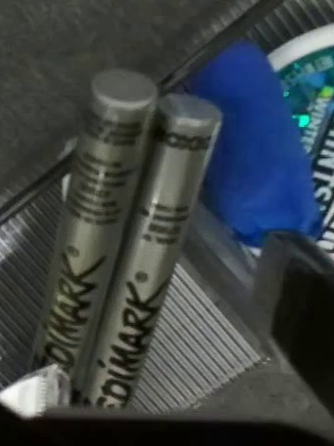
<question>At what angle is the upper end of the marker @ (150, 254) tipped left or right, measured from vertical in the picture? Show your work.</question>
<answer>Ends: upper (201, 98); lower (99, 410)
Result: 18° right</answer>
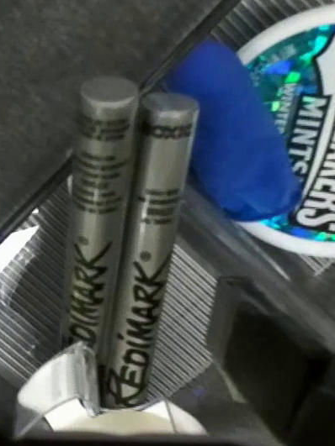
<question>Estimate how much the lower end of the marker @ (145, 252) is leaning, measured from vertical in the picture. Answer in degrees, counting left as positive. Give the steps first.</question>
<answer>Ends: lower (117, 410); upper (173, 93)
Result: 10</answer>
